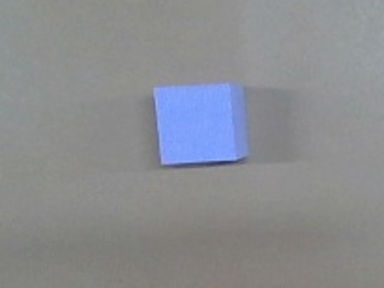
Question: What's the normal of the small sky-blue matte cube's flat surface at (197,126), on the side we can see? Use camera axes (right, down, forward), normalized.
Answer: (-0.23, 0.07, -0.97)

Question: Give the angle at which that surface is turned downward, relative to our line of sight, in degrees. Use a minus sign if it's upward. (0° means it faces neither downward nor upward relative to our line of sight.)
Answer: 3

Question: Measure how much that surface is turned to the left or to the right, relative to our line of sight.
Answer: 13° to the left

